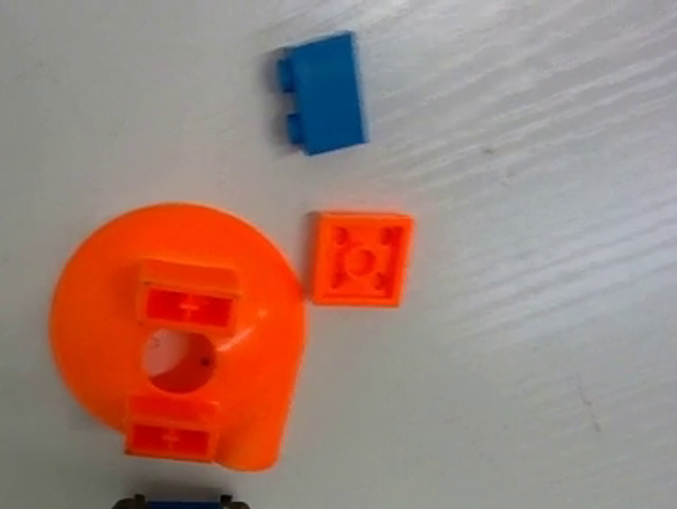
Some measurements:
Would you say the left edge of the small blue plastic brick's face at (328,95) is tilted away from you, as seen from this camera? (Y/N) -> N
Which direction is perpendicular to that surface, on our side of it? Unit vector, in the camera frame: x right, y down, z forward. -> [0.17, 0.24, -0.96]
